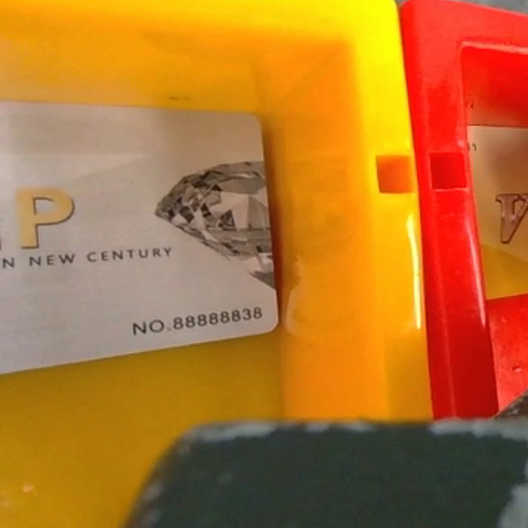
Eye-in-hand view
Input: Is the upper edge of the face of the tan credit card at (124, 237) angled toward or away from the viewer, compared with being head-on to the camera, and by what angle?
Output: Away by 2°
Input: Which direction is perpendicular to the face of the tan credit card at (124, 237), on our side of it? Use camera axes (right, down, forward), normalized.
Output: (0.20, -0.01, -0.98)
